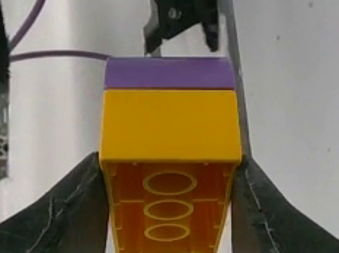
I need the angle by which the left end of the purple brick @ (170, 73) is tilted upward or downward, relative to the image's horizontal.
0°
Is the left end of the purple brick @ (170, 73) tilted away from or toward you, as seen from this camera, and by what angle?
Toward by 1°
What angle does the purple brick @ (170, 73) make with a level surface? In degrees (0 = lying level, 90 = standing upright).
55°
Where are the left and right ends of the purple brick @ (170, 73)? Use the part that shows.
(105, 73) and (235, 73)
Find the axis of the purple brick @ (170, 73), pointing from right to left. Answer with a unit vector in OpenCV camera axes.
(-1.00, 0.00, -0.02)
